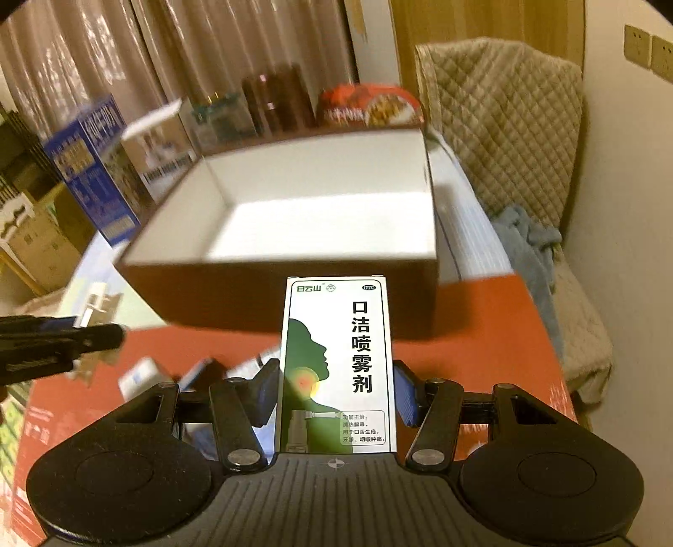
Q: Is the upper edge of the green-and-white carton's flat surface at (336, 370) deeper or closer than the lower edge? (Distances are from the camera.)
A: deeper
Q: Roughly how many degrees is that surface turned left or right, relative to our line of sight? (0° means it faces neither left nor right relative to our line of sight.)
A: 4° left
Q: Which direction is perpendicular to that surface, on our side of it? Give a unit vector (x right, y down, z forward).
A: (-0.07, -0.55, -0.83)
